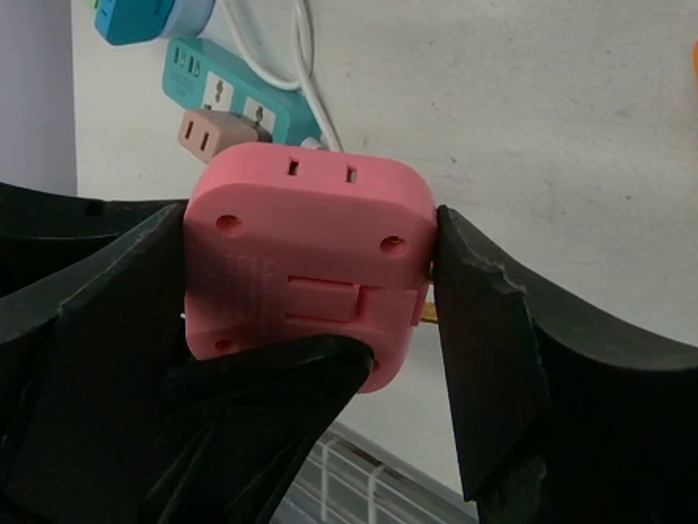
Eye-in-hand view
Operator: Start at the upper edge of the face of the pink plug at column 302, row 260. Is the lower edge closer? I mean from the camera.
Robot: No
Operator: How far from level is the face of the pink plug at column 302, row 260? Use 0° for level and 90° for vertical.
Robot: 48 degrees
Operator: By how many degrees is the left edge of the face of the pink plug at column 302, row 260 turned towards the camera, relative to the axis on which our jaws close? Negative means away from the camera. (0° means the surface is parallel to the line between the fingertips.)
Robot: -2
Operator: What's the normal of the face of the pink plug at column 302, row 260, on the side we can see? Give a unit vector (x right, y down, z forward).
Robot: x=-0.03, y=0.67, z=-0.74
